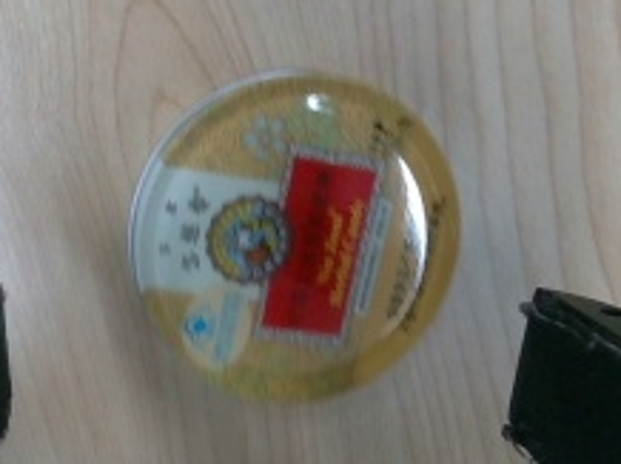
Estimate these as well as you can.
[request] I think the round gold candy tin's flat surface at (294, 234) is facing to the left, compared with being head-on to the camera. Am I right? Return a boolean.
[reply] false
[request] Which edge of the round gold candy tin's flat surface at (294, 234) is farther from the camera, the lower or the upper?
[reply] lower
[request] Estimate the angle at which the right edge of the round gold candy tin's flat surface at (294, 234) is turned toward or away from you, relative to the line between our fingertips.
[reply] away by 8 degrees
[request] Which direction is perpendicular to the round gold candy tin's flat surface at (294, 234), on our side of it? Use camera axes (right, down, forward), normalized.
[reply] (0.31, 0.17, -0.94)
